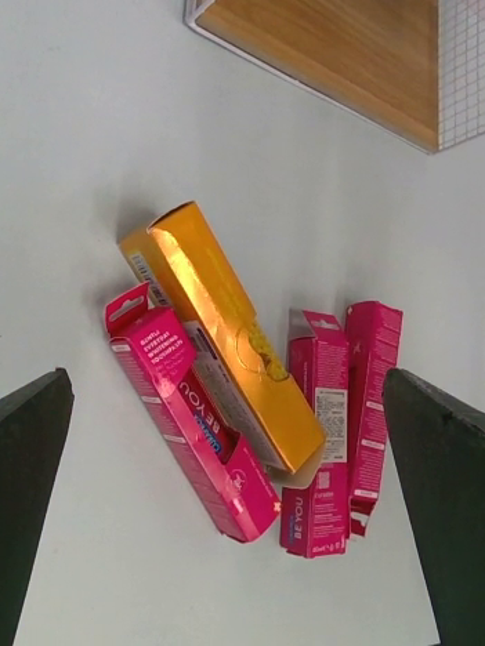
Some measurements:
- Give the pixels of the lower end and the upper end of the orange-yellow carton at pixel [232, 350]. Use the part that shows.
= [311, 484] and [154, 219]
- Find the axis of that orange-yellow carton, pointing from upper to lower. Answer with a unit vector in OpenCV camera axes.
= (0.48, 0.84, 0.25)
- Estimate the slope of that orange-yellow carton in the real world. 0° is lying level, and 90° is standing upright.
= 1°
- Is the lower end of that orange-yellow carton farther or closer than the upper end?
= Farther
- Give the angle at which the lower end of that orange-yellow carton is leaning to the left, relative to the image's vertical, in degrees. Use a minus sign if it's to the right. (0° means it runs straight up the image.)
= -31
